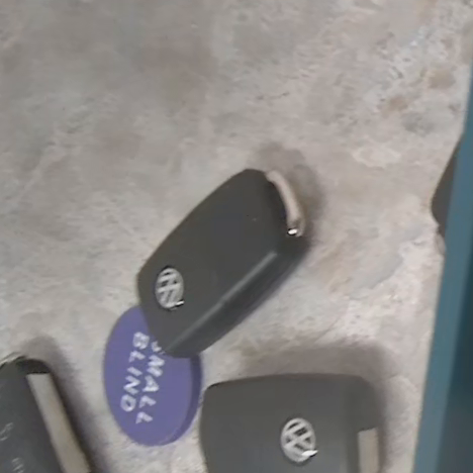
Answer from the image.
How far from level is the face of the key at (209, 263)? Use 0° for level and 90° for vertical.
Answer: 1 degree.
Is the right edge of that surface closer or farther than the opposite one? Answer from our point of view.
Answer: Closer.
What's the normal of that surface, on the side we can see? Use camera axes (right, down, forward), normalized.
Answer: x=-0.78, y=-0.07, z=-0.62
